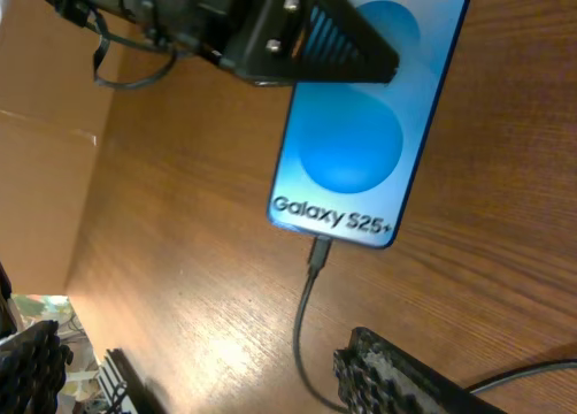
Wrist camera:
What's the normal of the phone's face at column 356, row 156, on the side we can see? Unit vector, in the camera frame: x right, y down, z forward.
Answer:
x=-0.15, y=0.12, z=-0.98
